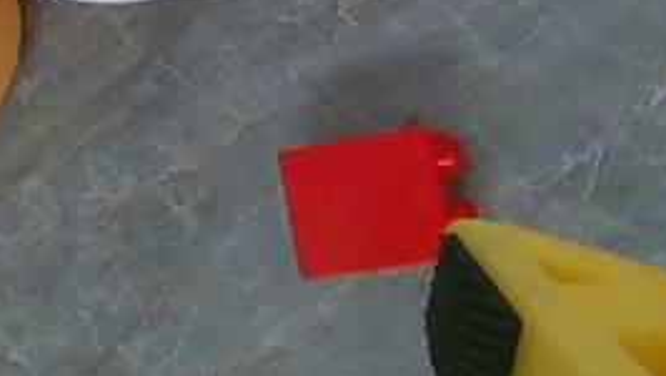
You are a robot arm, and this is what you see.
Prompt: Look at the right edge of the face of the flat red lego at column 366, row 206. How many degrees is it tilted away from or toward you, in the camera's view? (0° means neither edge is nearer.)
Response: 10 degrees toward me

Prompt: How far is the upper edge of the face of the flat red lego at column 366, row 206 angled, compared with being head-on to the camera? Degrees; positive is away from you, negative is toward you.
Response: -4

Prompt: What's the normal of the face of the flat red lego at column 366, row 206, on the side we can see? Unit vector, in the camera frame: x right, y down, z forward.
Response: (-0.20, 0.05, -0.98)

